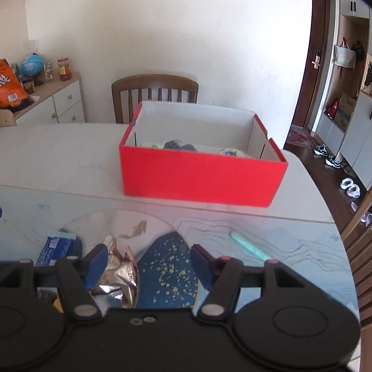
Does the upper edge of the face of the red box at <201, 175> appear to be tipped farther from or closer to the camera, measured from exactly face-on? Closer to the camera.
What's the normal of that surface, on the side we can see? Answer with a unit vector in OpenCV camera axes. [-0.01, 0.70, -0.72]
